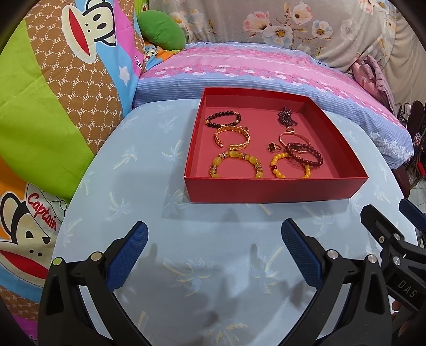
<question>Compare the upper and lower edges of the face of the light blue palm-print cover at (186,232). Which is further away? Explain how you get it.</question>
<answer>Normal (right, down, forward): [-0.02, -0.63, -0.77]
Result: the upper edge</answer>
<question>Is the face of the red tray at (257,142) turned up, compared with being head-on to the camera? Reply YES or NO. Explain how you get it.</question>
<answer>Normal (right, down, forward): [-0.02, -0.64, -0.77]
Result: YES</answer>
